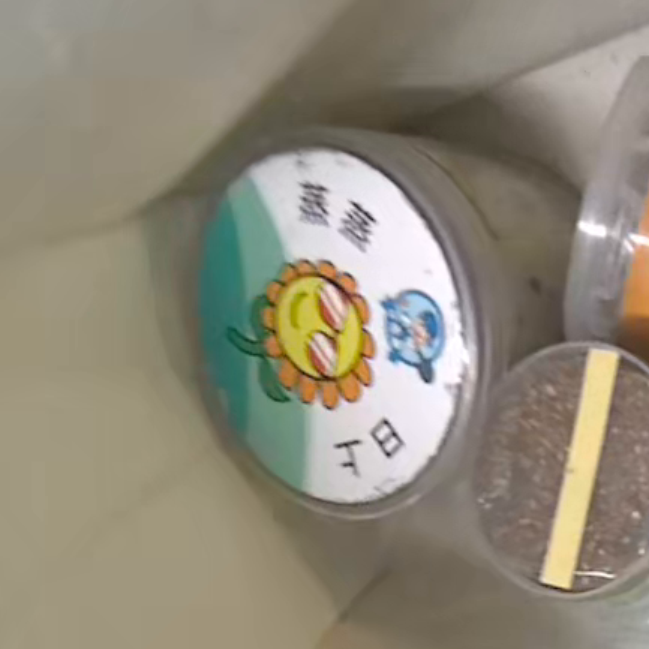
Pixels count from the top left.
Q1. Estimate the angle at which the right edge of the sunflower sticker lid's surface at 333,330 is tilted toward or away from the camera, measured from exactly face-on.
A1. 34 degrees toward the camera

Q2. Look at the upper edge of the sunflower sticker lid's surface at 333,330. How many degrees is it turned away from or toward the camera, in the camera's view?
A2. 5 degrees toward the camera

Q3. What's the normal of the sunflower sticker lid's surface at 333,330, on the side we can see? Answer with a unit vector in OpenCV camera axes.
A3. (-0.56, 0.08, -0.83)

